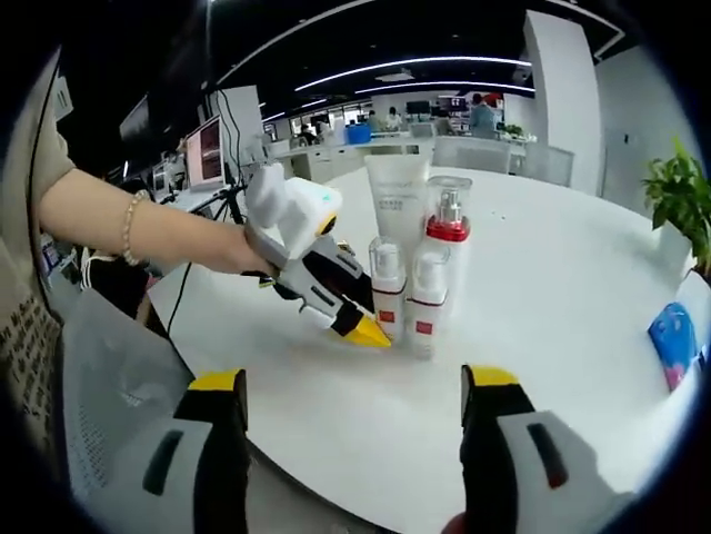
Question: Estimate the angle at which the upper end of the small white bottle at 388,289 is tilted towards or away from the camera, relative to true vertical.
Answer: away from the camera by 8°

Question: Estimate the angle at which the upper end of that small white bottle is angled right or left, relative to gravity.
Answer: 0°

